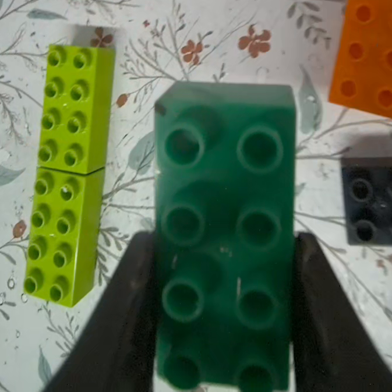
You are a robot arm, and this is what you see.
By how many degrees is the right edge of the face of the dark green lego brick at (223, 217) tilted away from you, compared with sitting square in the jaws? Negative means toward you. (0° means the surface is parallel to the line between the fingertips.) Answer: -2
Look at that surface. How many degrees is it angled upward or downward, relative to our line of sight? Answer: downward by 18°
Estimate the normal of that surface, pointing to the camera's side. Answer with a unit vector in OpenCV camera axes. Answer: [-0.11, 0.27, -0.96]
